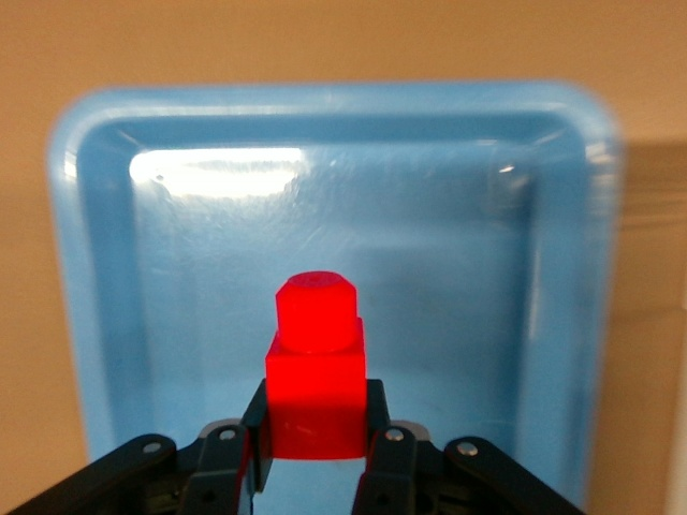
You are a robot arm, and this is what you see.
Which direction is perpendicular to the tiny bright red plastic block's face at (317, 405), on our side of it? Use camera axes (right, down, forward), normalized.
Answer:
(0.02, 0.09, -1.00)
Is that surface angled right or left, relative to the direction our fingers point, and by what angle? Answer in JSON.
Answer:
{"direction": "right", "degrees": 2}
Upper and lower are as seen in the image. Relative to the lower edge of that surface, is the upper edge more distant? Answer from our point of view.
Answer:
No
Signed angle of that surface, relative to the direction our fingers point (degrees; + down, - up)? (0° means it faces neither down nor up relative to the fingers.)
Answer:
1
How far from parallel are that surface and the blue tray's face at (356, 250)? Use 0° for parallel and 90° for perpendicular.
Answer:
5°
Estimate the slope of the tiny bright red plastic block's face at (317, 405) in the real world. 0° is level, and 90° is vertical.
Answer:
5°
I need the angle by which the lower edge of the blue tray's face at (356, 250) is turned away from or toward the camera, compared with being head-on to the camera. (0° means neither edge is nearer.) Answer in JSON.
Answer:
{"direction": "away", "degrees": 10}
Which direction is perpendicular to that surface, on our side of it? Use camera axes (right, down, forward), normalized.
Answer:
(-0.01, 0.18, -0.98)
